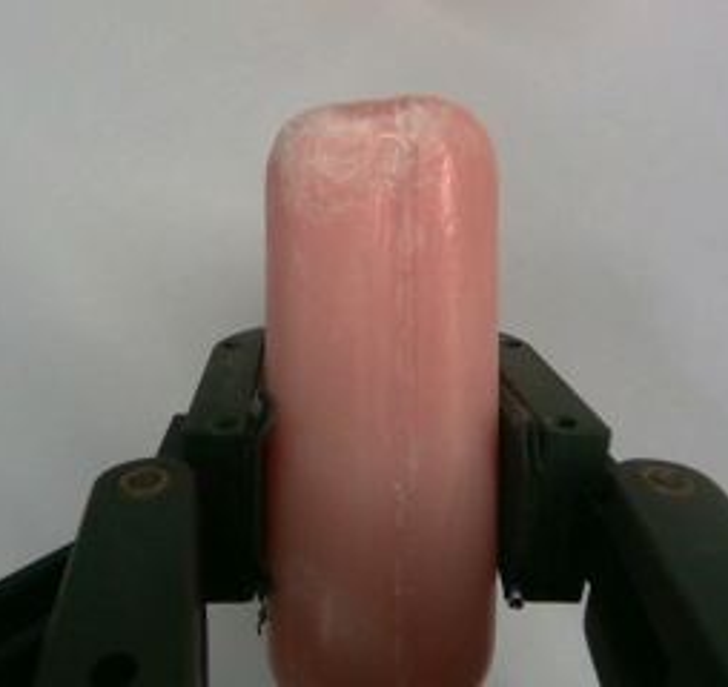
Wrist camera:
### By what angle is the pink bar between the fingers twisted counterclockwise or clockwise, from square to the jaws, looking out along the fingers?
1 degree counterclockwise.

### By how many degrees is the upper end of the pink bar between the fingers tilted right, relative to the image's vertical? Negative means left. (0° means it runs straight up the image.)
0

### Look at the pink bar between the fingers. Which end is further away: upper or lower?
Lower.

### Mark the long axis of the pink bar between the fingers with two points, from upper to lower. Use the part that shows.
(377, 100) and (380, 686)

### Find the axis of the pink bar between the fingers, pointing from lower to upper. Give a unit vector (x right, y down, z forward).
x=-0.01, y=-1.00, z=-0.09

